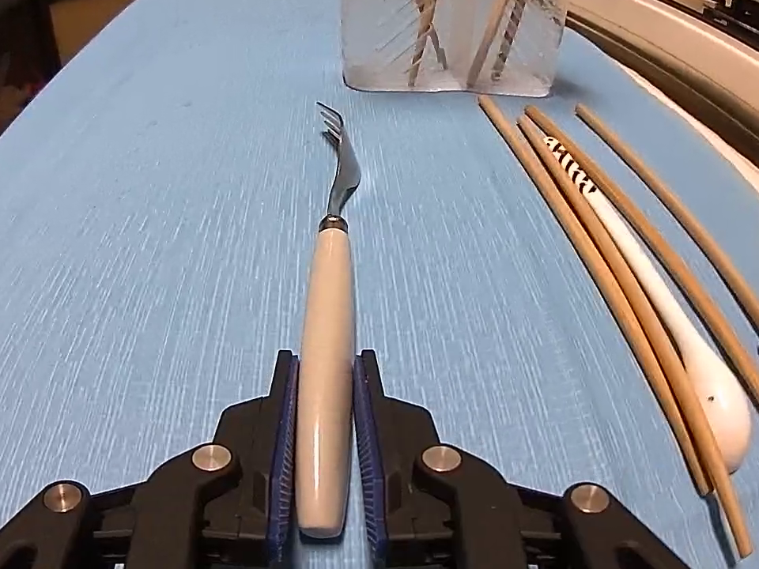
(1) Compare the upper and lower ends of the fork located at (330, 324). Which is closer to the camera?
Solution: lower
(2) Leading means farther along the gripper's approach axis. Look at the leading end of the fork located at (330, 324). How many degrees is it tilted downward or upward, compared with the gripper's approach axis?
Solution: 21 degrees up
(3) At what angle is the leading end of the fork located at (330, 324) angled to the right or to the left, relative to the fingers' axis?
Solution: 5 degrees right
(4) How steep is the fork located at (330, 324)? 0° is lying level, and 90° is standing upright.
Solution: 4 degrees
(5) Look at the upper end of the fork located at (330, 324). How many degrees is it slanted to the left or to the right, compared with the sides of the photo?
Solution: 5 degrees right
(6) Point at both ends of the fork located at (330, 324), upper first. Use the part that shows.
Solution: (349, 105) and (310, 541)
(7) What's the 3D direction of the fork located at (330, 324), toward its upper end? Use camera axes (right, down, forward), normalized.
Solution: x=-0.01, y=-0.66, z=0.75
